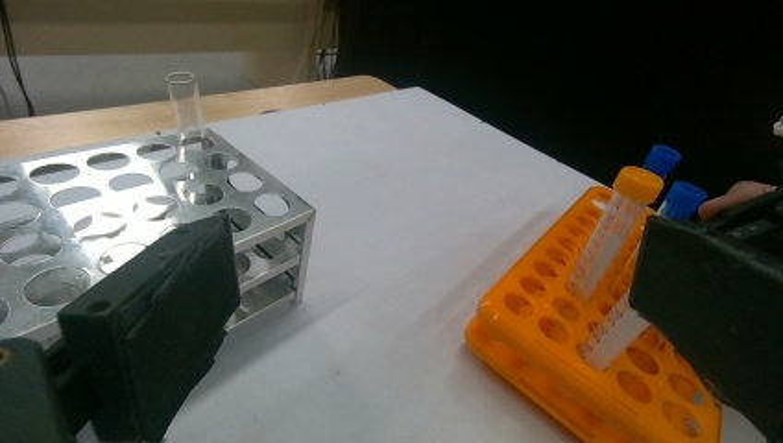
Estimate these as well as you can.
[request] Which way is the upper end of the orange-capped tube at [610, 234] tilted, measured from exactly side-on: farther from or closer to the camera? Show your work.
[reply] Ends: upper [645, 169]; lower [576, 295]
Axis, lower to upper (right, down, forward): x=0.10, y=-0.79, z=-0.60
Result: Closer to the camera
